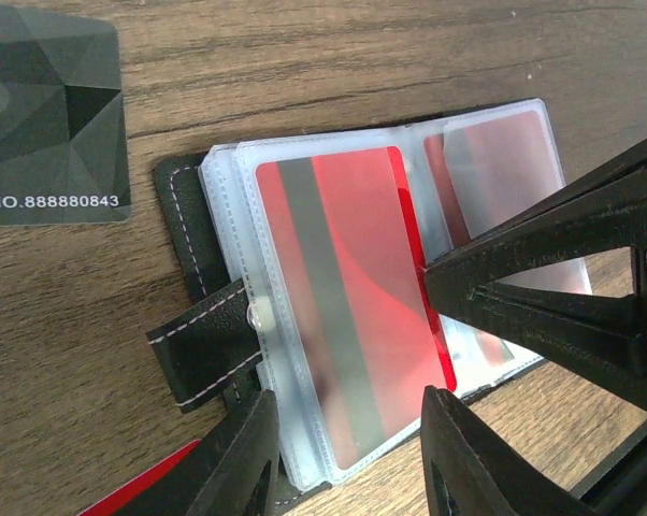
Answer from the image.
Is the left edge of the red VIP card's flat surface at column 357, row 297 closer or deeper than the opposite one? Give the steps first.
Normal (right, down, forward): [0.46, -0.09, -0.88]
Result: closer
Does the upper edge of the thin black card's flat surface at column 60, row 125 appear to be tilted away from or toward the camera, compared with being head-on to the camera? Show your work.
Normal (right, down, forward): [0.39, -0.08, -0.92]
Result: away
